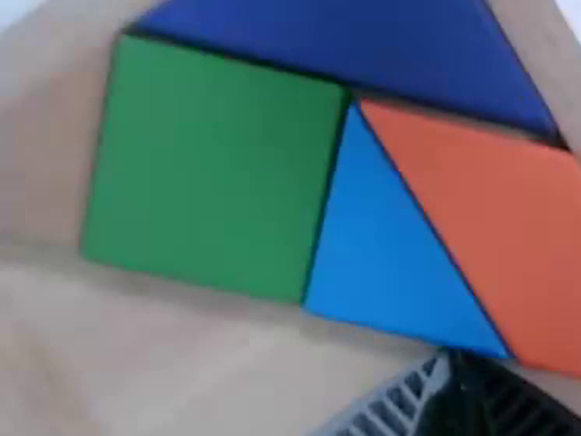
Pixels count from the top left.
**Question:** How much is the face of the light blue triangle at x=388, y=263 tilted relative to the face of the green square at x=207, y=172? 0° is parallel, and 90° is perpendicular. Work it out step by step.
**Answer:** Normal (right, down, forward): [-0.28, 0.07, -0.96]
Other normal: [-0.27, 0.07, -0.96]
Result: 1 deg.

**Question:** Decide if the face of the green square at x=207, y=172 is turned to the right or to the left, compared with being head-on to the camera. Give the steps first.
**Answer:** Normal (right, down, forward): [-0.27, 0.07, -0.96]
Result: To the left.

